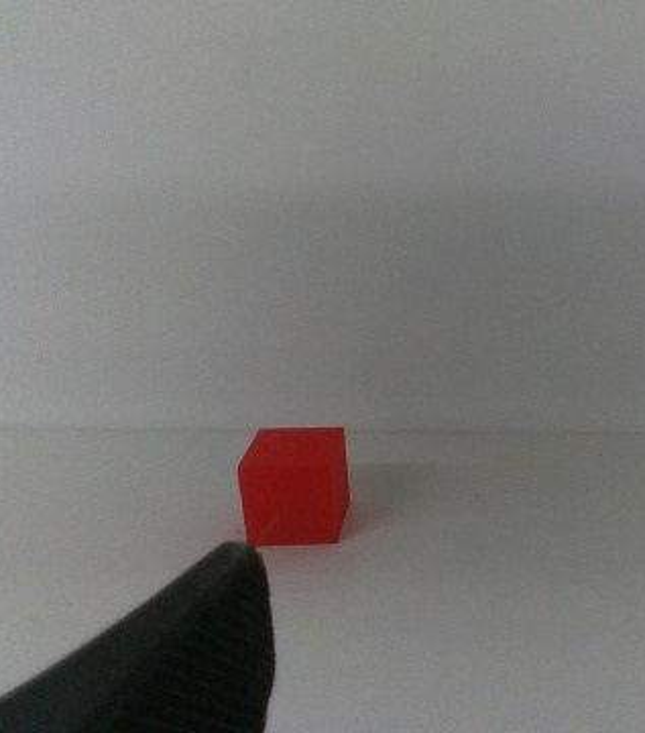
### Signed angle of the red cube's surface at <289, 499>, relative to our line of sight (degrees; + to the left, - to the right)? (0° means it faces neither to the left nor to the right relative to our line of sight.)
9

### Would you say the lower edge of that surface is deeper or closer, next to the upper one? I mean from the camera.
deeper

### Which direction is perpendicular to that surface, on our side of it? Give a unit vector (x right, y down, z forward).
x=-0.12, y=0.38, z=-0.92

